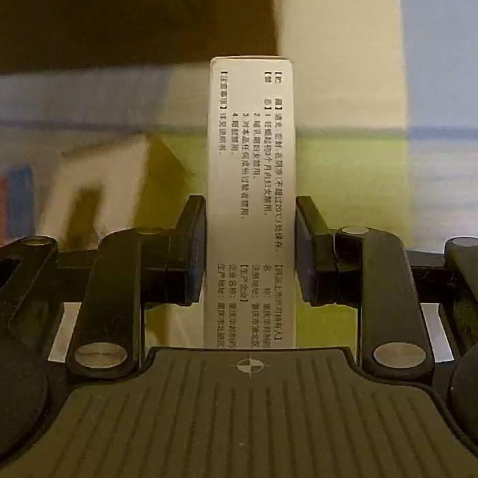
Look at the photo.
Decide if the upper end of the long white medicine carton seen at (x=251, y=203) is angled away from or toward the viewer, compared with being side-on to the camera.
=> away
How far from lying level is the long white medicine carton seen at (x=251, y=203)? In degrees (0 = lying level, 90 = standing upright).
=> 15°
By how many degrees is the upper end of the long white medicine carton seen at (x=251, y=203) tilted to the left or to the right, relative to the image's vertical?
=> right by 1°
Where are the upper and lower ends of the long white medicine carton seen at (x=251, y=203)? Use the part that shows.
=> (x=254, y=57) and (x=249, y=349)
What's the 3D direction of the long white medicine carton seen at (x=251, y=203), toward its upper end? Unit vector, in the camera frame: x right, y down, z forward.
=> [0.02, -0.99, 0.10]
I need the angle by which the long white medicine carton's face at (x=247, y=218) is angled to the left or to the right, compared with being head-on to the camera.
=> right by 1°
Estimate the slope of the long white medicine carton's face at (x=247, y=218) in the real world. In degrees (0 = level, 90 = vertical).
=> 17°
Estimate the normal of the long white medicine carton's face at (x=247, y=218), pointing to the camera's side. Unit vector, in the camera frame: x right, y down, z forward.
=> [0.00, -0.09, -1.00]
